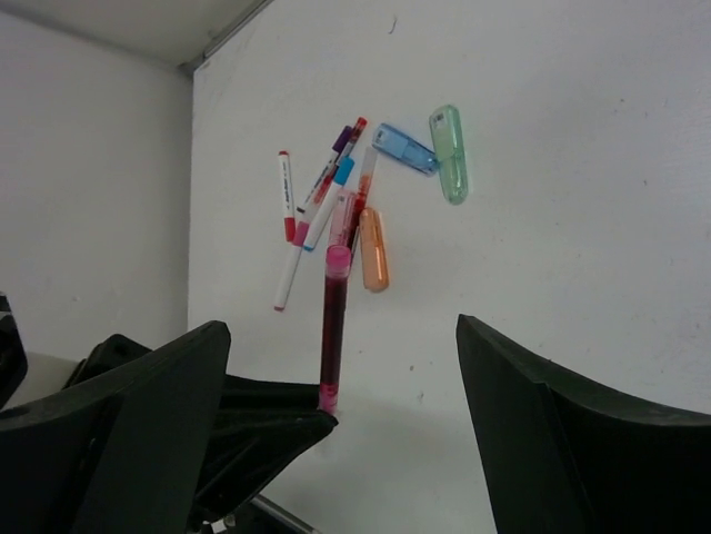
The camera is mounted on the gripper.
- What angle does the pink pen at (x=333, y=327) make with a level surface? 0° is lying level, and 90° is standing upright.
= 21 degrees.
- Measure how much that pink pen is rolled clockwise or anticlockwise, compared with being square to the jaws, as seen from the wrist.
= 6 degrees clockwise.
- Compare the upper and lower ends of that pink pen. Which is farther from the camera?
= The lower end.
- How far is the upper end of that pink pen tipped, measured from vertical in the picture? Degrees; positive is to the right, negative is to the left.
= 4
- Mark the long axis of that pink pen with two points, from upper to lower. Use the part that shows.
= (x=339, y=245) and (x=327, y=413)
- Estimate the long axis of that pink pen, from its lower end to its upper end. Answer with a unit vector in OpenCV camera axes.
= [0.08, -0.81, -0.58]
